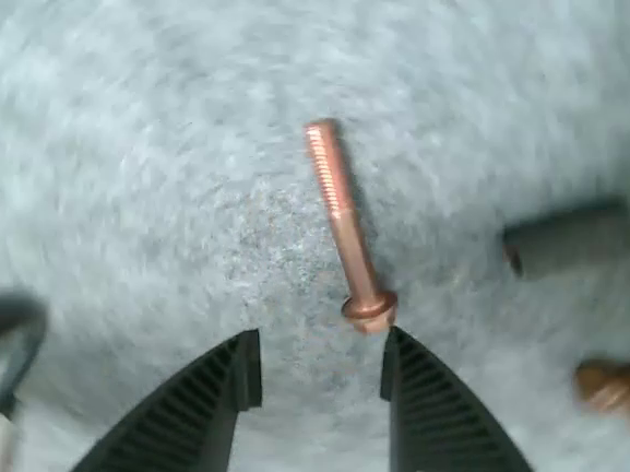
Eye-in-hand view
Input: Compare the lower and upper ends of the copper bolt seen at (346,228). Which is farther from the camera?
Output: The lower end.
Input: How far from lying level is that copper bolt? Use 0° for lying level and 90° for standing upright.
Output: 3 deg.
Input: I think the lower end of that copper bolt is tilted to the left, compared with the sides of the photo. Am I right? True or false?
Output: False.
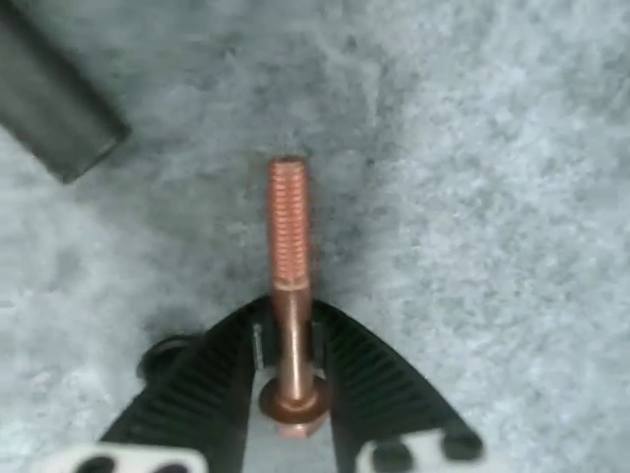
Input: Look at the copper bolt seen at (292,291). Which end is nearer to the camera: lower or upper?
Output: The upper end.
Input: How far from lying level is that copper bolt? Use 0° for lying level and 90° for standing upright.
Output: 3 deg.
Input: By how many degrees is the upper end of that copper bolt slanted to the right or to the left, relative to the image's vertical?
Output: 2 deg to the left.
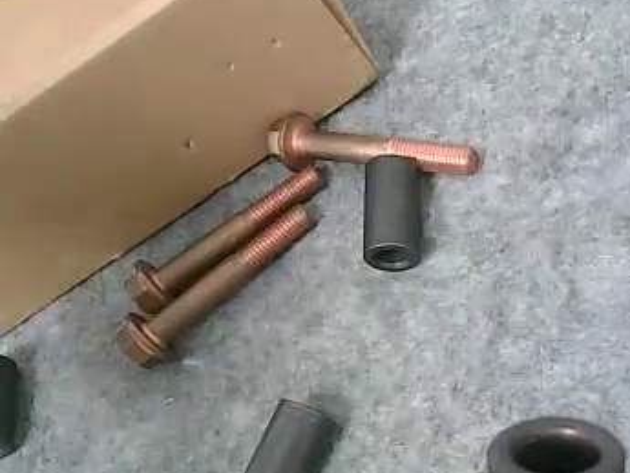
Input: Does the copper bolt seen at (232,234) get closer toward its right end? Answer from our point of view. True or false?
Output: True.
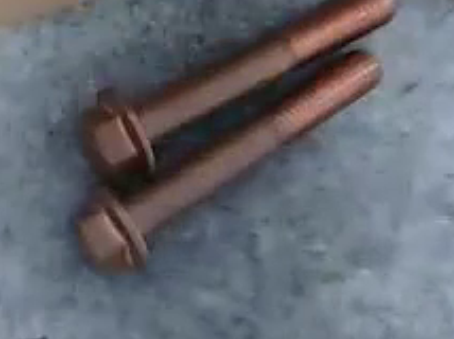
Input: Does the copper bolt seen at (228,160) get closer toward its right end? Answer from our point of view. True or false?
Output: False.
